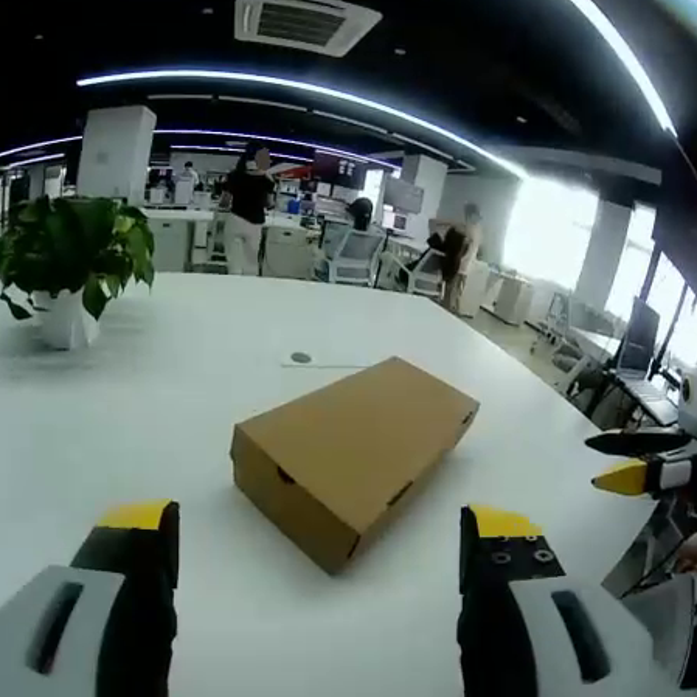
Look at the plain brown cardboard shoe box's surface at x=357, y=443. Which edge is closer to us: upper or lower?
the lower edge
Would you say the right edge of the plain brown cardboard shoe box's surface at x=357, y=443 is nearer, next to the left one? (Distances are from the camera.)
nope
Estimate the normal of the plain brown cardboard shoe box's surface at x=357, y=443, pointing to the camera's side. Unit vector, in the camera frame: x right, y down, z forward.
[0.22, -0.89, -0.41]
